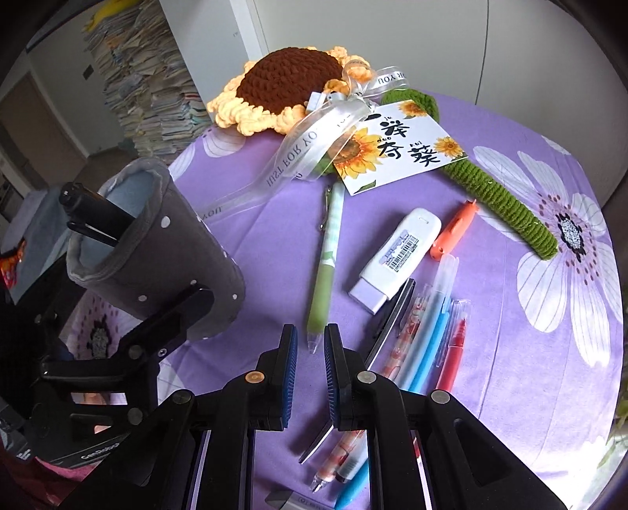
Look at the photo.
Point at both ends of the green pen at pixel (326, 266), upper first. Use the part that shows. (339, 180) and (312, 352)
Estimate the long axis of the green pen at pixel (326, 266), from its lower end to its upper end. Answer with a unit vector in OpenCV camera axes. [0.16, -0.87, 0.46]
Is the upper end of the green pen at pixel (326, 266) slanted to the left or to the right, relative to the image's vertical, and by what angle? 9° to the right
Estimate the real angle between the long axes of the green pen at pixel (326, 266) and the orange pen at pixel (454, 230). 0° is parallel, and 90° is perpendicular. 37°
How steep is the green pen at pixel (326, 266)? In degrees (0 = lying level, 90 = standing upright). 1°
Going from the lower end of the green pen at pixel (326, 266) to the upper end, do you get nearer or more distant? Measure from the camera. More distant
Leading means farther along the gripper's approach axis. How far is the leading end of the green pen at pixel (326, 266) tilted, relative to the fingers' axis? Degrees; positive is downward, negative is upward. -51
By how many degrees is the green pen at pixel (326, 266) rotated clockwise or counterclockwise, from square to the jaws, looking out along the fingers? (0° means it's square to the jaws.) 12° clockwise
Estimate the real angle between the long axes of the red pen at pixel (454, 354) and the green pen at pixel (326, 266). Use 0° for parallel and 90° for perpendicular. 14°
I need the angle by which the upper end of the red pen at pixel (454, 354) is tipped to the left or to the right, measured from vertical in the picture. 15° to the right
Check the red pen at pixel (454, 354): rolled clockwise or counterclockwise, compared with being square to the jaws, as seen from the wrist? Clockwise
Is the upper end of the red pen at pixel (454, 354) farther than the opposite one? Yes
